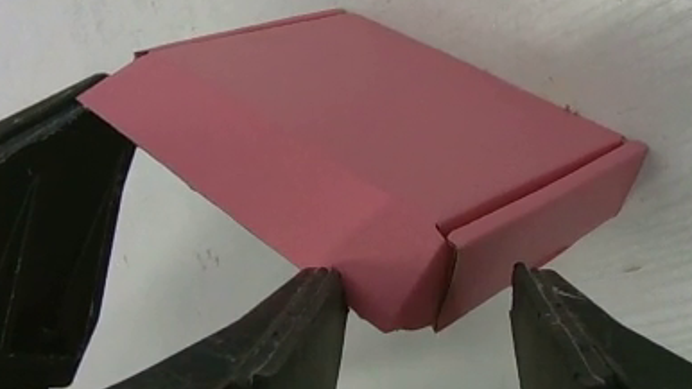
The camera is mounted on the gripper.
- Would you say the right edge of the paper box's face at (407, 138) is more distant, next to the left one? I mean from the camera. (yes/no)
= yes
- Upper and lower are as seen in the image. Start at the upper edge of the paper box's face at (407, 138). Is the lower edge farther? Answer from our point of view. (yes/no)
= no
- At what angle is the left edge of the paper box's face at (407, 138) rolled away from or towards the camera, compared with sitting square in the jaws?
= 8 deg towards
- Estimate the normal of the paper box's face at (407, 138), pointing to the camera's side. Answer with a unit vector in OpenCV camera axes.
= x=0.08, y=-0.85, z=-0.52
